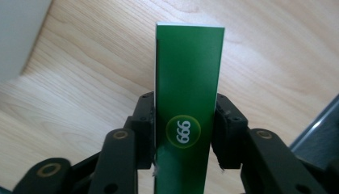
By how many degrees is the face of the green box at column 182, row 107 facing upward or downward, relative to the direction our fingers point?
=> 2° up
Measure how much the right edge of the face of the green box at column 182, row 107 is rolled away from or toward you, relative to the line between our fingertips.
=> 1° away
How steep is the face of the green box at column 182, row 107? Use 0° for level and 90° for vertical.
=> 1°
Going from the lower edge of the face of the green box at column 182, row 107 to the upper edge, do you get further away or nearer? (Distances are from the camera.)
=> nearer
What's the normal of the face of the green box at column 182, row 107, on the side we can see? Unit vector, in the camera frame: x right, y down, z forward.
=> x=0.03, y=0.28, z=-0.96
